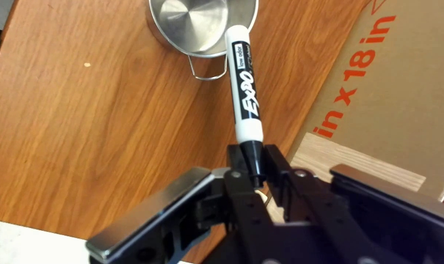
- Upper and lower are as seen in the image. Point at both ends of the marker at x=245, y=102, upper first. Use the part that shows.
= x=235, y=25 and x=255, y=174
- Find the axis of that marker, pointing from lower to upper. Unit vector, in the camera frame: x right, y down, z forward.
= [-0.09, -0.93, 0.35]
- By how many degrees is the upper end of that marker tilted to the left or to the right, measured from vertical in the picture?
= To the left by 8°
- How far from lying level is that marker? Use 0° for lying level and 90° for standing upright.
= 35°
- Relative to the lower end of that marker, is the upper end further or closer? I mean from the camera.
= Further
